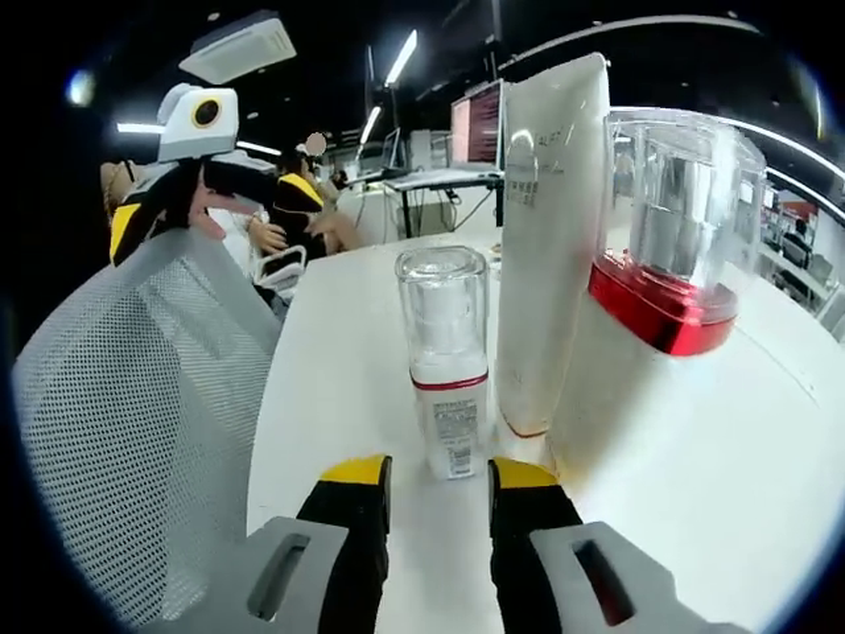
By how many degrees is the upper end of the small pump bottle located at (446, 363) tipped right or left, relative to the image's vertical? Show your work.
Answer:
Ends: upper (437, 246); lower (454, 479)
Result: left by 4 degrees
